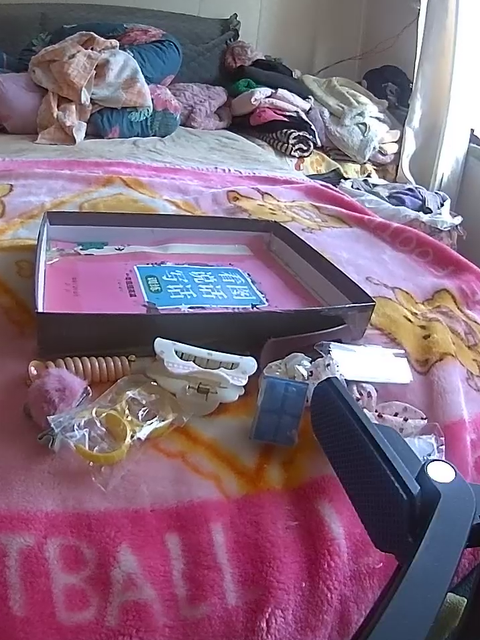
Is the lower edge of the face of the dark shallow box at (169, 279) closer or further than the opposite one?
Closer.
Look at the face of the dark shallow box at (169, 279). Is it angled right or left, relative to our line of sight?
Right.
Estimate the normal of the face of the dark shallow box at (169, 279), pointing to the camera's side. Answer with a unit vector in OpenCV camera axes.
x=0.21, y=-0.83, z=-0.51
